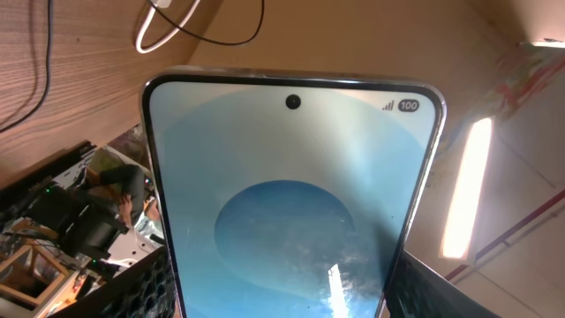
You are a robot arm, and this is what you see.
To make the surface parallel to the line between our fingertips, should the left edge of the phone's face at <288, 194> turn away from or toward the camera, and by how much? Turn it toward the camera by 1°.
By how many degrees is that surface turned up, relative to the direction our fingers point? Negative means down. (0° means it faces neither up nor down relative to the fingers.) 2
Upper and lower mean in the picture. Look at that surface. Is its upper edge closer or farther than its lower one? Closer.
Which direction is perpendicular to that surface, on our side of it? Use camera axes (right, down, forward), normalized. (-0.02, 0.40, -0.92)
